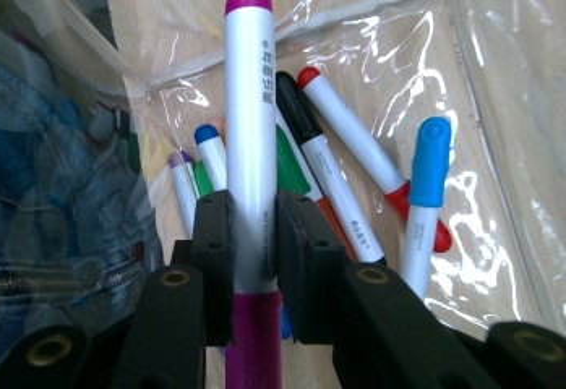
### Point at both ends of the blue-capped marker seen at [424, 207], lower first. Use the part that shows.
[412, 295] and [436, 117]

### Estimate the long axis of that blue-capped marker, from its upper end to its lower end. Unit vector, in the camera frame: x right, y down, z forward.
x=-0.07, y=0.99, z=0.15

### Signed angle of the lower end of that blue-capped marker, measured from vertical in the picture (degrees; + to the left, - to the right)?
8

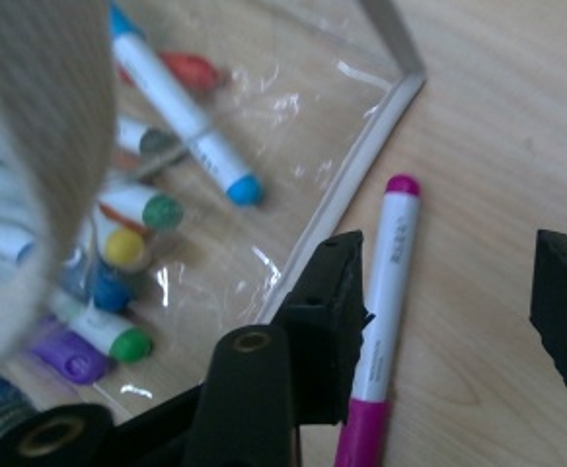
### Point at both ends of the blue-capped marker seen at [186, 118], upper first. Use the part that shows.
[98, 9] and [255, 203]

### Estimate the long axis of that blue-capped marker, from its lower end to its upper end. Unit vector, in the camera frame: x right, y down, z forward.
x=-0.60, y=-0.77, z=0.22

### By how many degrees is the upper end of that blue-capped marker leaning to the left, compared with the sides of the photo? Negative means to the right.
39

